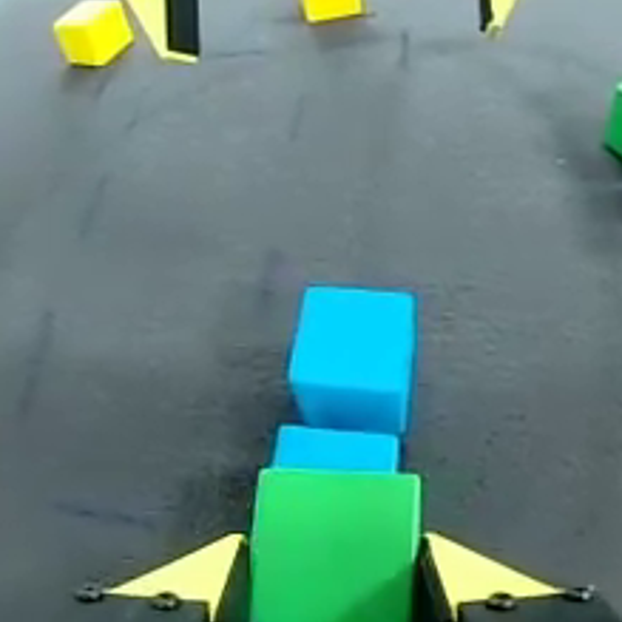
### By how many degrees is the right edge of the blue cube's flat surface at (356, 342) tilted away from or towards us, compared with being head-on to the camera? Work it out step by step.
Normal (right, down, forward): x=-0.11, y=-0.51, z=-0.85
Result: towards by 3°

